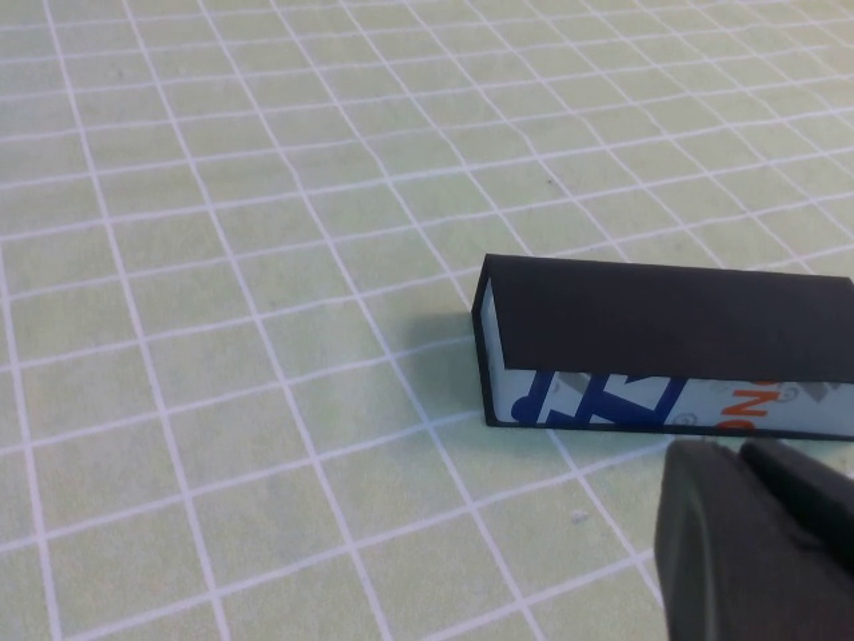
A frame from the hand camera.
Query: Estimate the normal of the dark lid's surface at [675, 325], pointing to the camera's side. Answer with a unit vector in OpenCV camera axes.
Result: x=0.14, y=-0.65, z=-0.74
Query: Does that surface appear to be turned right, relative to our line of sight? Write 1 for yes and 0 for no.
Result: 1
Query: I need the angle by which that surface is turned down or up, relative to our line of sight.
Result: 44° up
